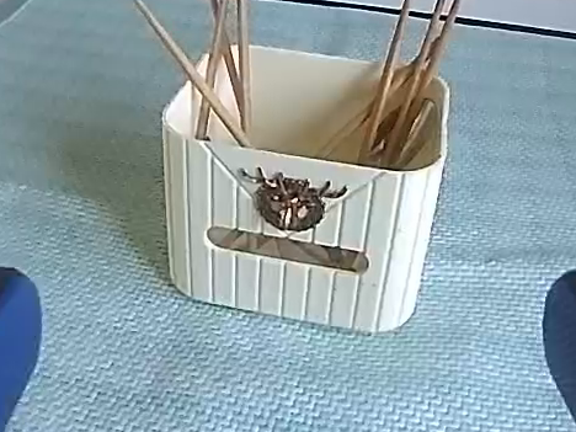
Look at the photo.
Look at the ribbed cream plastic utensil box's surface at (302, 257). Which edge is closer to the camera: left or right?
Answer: right
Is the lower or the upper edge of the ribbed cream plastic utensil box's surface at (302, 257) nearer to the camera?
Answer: upper
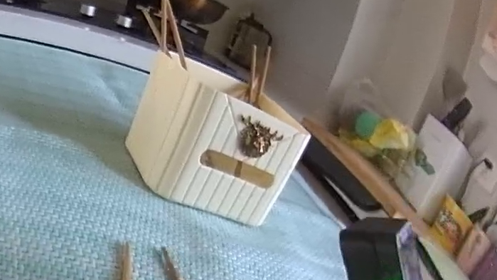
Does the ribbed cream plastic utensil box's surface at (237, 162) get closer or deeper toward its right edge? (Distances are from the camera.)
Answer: deeper
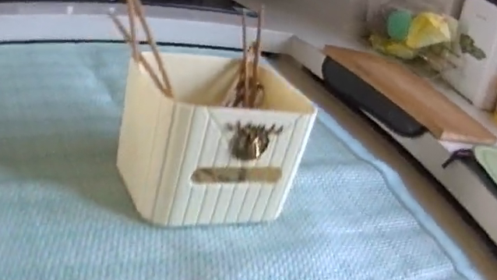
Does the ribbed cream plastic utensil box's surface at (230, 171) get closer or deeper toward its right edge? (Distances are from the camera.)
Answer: deeper
